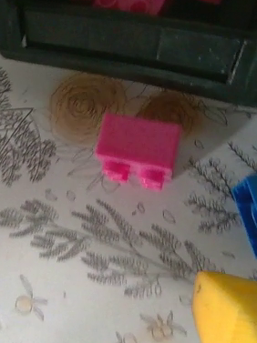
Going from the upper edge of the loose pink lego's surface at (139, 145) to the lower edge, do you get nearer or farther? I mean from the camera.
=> Nearer
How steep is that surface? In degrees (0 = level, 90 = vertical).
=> 1°
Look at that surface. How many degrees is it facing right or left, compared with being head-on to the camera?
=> Left by 4°
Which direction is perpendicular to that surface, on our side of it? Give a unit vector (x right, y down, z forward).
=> x=-0.10, y=-0.19, z=-0.98
